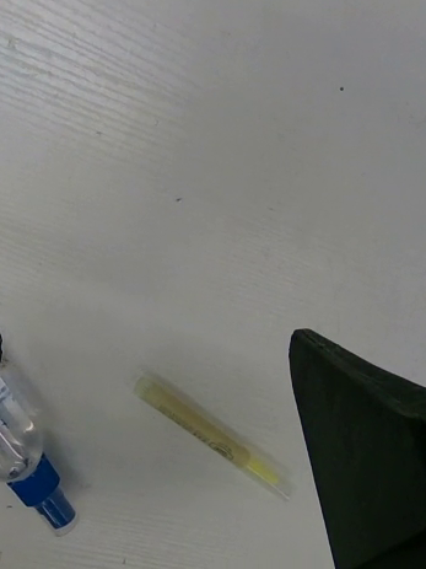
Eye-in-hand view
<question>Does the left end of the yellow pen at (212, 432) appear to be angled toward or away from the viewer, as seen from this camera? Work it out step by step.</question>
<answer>Ends: left (139, 378); right (291, 492)
Axis, right to left (right, down, forward): x=-0.72, y=-0.62, z=-0.32
Result: toward</answer>
